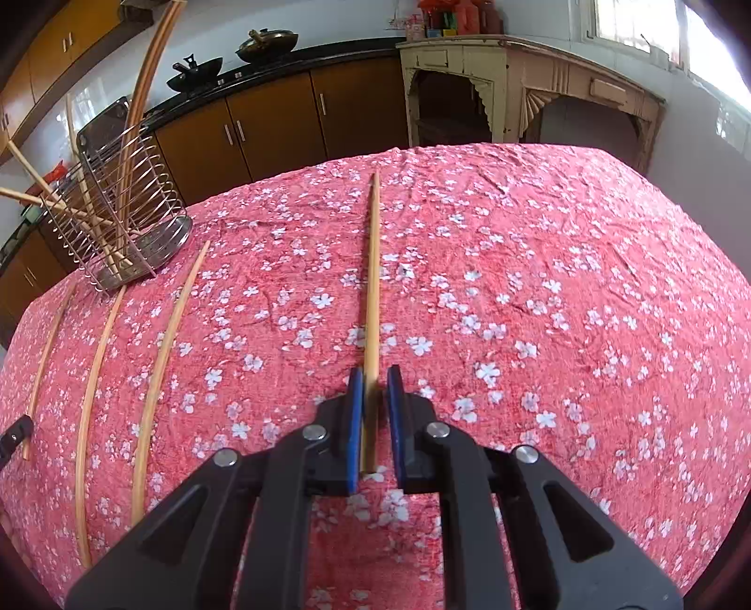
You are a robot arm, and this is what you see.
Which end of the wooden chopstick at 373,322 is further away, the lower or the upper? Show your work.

Ends: upper 376,170; lower 370,473
Axis, lower to upper (right, down, forward): [0.01, -0.76, 0.65]
Result: the upper end

